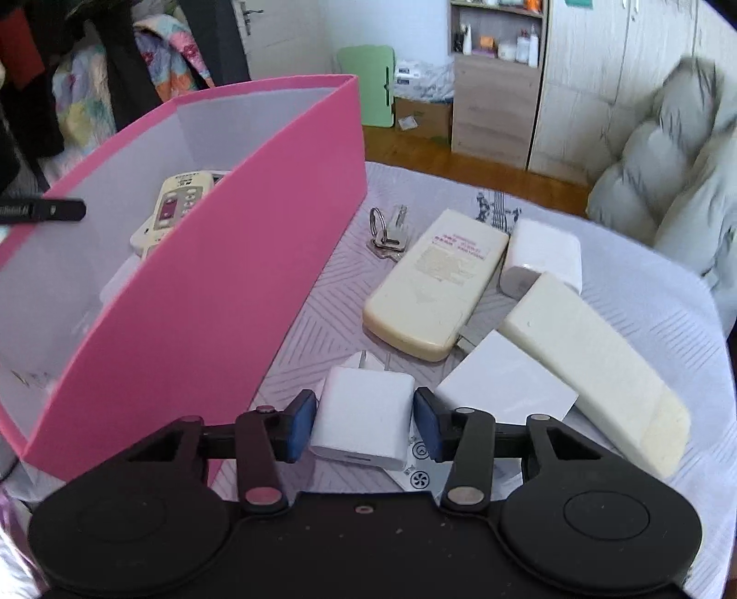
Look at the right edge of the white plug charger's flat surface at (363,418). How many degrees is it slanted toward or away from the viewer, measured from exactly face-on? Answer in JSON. {"direction": "toward", "degrees": 2}
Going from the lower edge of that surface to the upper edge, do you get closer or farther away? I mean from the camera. farther away
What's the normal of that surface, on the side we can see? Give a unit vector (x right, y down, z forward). (-0.03, -0.60, -0.80)
